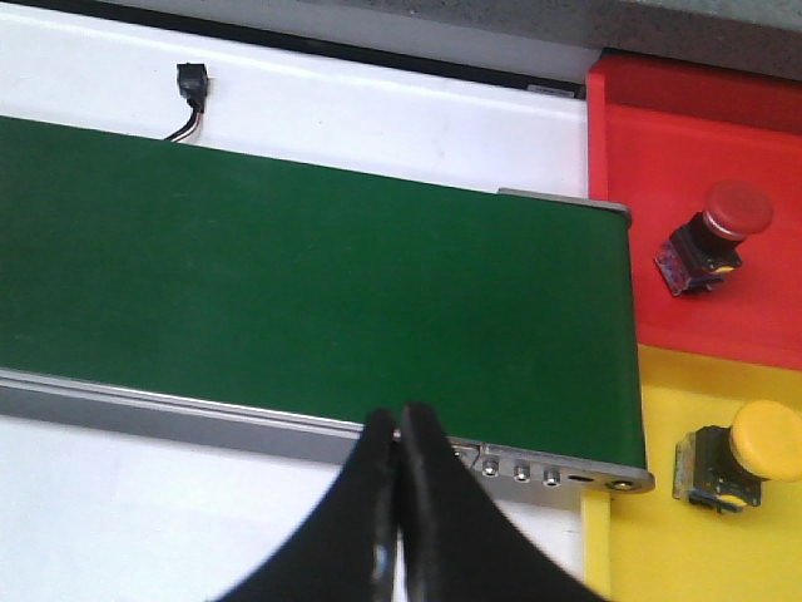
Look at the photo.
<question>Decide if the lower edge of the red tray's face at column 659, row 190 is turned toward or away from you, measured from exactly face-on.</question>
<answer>Toward.</answer>
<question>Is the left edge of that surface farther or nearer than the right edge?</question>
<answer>Nearer.</answer>
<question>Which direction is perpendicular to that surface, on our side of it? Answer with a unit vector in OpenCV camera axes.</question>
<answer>x=0.09, y=-0.50, z=-0.86</answer>
